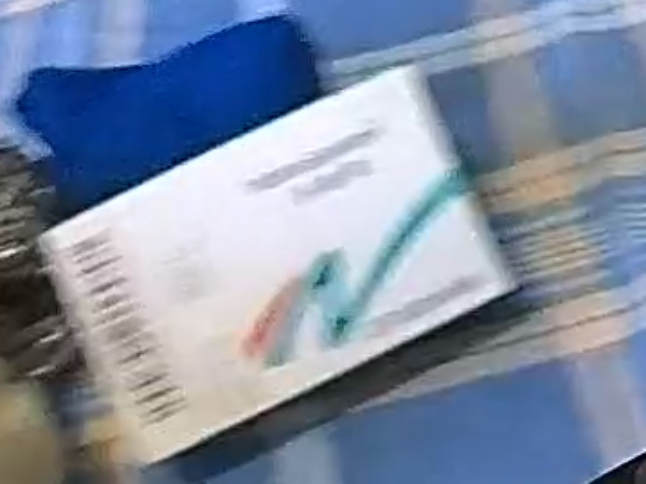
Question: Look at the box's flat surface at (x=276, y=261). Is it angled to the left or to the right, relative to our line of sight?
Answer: to the left

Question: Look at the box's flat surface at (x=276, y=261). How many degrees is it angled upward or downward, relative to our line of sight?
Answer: 0 degrees

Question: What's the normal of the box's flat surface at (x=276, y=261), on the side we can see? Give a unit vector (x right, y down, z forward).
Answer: x=-0.13, y=-0.01, z=-0.99

